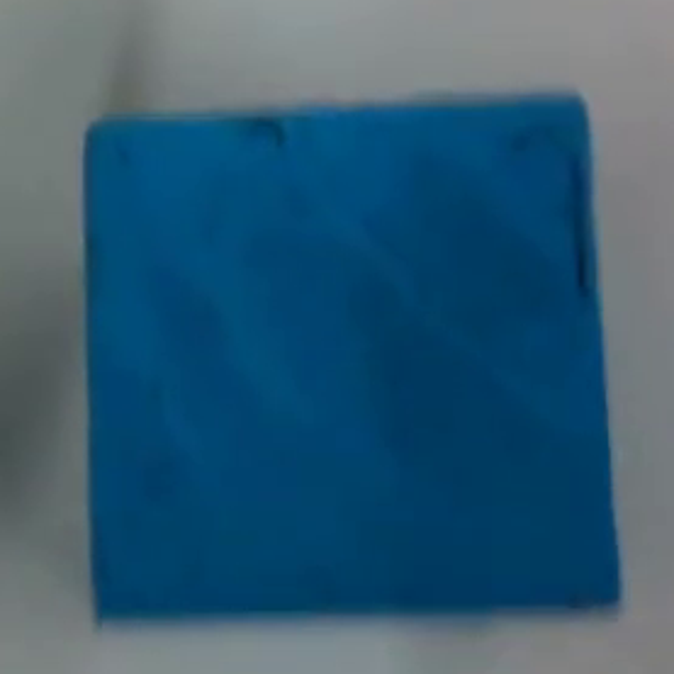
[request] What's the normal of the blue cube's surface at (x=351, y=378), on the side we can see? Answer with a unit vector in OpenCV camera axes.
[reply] (0.10, -0.24, -0.97)
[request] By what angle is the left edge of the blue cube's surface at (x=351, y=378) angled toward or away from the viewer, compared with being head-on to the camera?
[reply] 6° toward.
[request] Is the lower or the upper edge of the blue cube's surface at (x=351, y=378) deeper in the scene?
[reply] Upper.
